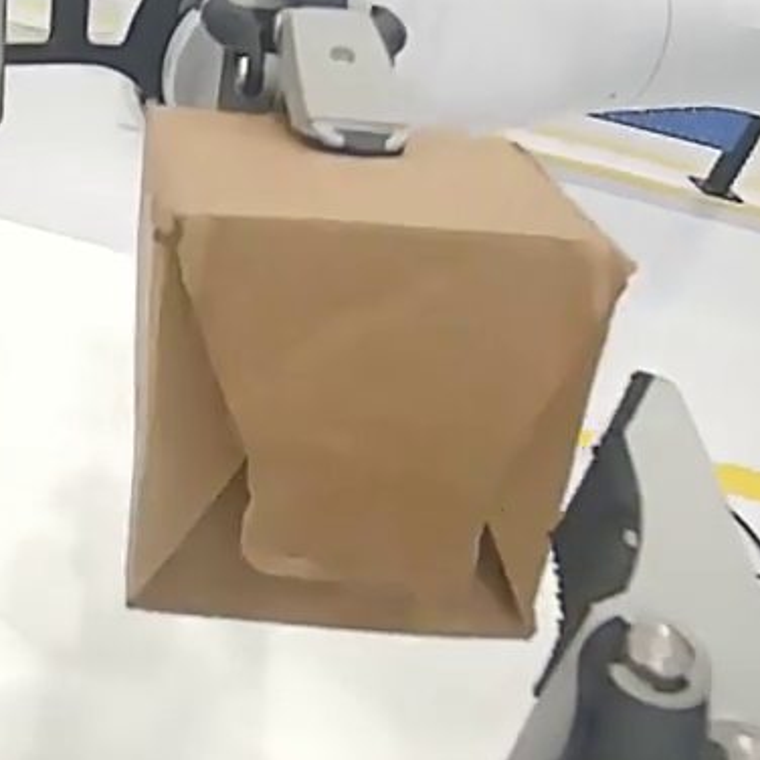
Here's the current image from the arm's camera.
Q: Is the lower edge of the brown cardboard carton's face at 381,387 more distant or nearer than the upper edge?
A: More distant.
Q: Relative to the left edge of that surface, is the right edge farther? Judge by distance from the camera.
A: Yes.
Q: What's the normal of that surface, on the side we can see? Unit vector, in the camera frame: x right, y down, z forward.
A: (0.16, 0.44, -0.88)
